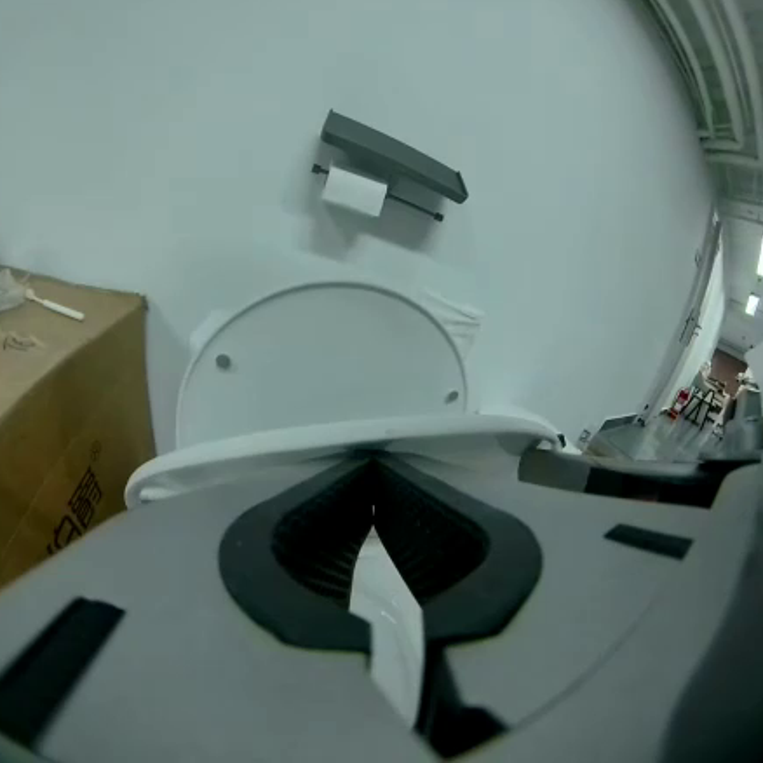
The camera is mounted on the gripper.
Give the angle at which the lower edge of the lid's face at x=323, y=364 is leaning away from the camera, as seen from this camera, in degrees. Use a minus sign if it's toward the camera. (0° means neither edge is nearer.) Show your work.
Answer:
Normal (right, down, forward): (0.33, 0.43, -0.84)
Result: 22
